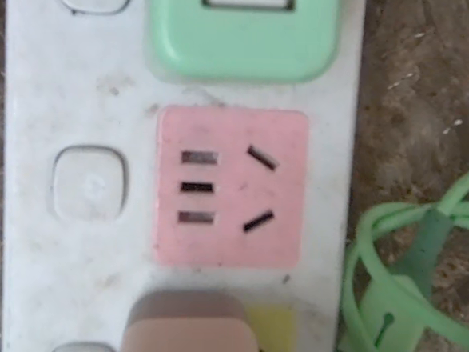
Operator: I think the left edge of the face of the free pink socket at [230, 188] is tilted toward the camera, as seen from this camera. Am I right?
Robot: yes
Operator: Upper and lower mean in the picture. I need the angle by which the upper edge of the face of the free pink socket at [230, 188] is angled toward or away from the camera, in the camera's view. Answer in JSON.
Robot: {"direction": "toward", "degrees": 13}
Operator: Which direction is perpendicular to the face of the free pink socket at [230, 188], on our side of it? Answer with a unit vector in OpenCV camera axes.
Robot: (0.18, 0.20, -0.96)
